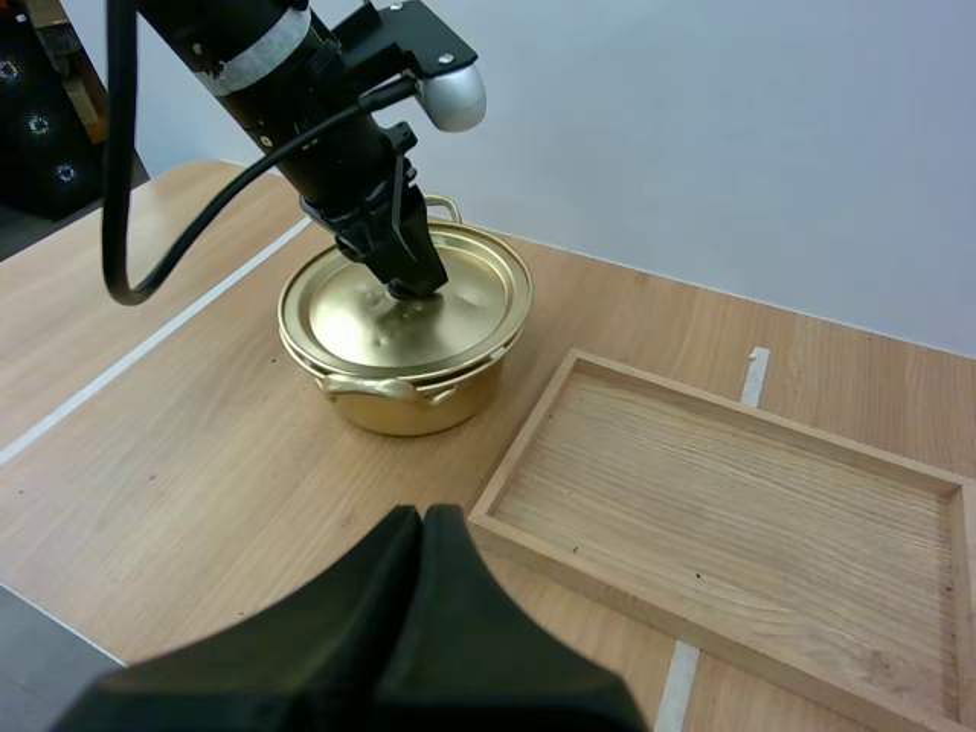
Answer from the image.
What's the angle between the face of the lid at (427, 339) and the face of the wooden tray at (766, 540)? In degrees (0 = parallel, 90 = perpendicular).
2°
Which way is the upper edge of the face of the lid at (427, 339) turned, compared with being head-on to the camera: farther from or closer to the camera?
farther from the camera
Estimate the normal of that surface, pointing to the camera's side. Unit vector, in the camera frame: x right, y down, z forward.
x=0.01, y=-0.72, z=-0.69
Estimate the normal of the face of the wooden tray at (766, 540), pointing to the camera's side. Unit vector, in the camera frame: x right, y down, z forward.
x=-0.02, y=-0.70, z=-0.71
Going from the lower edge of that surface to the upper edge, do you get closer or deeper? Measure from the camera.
deeper
